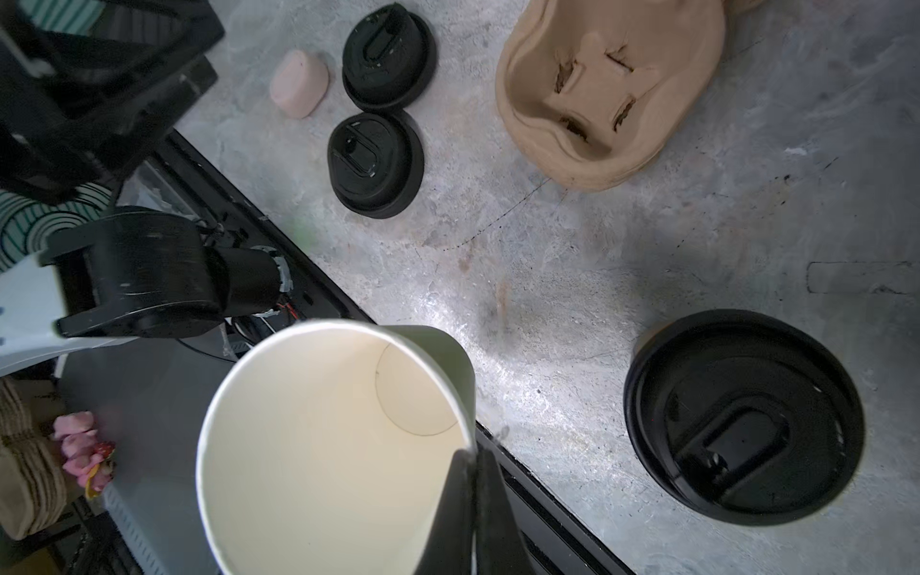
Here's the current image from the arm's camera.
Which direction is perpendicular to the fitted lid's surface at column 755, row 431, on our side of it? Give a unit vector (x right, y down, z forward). (-0.36, 0.05, -0.93)
